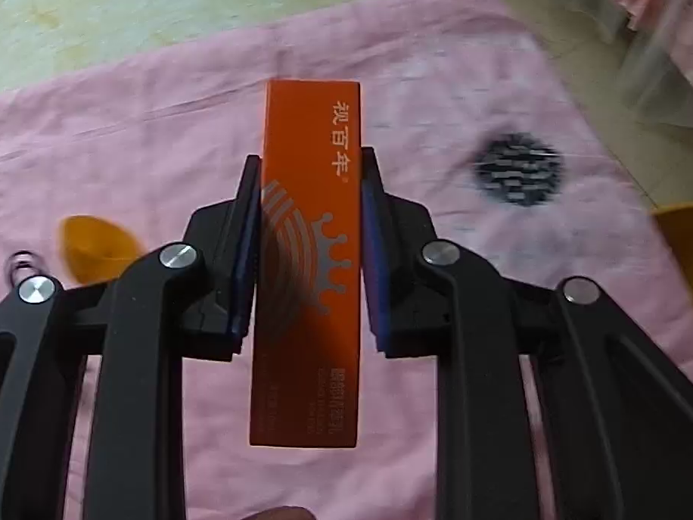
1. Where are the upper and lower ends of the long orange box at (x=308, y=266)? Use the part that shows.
(x=316, y=80) and (x=300, y=448)
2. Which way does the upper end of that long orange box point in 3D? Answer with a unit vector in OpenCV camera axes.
x=0.02, y=-0.99, z=0.11
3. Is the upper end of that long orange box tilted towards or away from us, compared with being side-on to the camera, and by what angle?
away by 6°
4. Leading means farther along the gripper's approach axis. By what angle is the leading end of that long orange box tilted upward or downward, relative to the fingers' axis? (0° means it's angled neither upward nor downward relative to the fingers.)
up by 43°
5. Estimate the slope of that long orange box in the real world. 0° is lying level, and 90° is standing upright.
12°
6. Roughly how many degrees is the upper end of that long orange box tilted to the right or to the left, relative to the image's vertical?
right by 3°
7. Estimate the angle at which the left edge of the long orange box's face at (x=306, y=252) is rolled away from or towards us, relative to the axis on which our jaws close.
away by 1°
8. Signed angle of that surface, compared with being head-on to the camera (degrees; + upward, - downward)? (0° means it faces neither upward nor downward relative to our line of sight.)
7
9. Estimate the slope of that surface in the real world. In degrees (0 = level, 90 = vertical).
13°
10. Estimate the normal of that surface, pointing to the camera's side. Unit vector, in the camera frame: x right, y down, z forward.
x=0.08, y=-0.11, z=-0.99
